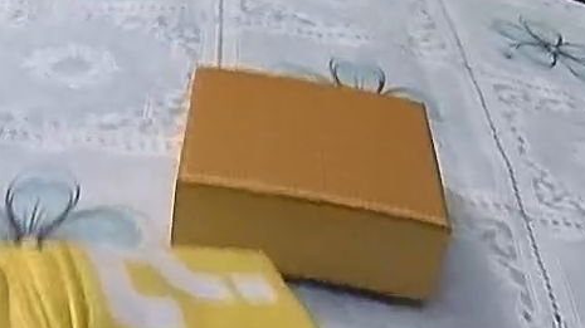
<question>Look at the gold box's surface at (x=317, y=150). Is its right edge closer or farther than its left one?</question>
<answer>Farther.</answer>
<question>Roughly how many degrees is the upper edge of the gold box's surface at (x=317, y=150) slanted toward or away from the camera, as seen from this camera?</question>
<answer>Away by 57°.</answer>
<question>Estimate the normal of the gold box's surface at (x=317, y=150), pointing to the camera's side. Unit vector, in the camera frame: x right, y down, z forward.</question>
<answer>x=0.17, y=-0.82, z=-0.55</answer>
